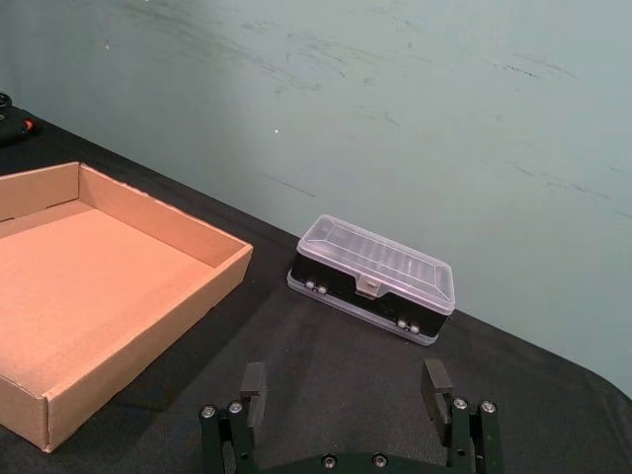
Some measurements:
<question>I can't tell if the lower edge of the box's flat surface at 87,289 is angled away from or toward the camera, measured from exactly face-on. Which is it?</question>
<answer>Toward.</answer>
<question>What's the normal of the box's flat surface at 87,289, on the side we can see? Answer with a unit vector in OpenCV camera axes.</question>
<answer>[0.31, -0.85, -0.43]</answer>
